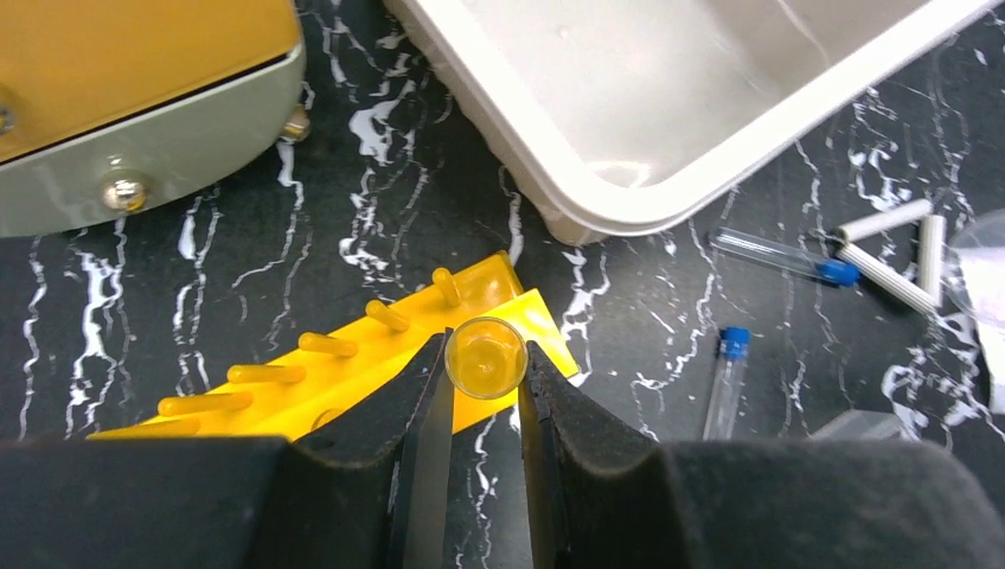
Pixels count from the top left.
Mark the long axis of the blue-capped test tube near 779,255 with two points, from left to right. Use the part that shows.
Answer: 709,234 and 857,279
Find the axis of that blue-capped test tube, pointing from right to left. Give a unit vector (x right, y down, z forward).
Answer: x=-0.95, y=-0.30, z=0.07
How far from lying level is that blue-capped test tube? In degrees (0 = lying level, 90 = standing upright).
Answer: 1°.
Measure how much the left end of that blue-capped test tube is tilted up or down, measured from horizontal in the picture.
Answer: Up by 17°.
